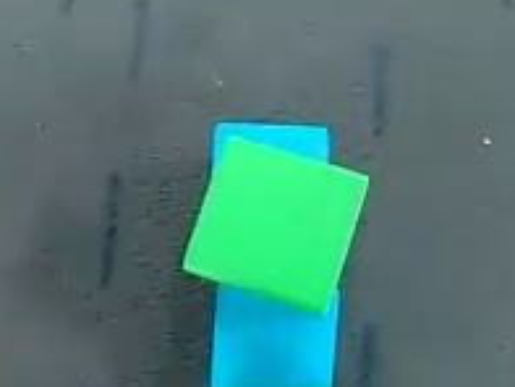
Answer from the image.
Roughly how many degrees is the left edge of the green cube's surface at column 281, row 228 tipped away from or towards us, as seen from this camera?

Away from us by 3°.

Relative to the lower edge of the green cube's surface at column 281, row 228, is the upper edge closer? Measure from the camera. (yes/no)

No.

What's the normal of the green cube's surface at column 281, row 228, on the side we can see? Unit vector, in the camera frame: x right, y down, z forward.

[-0.09, -0.23, -0.97]

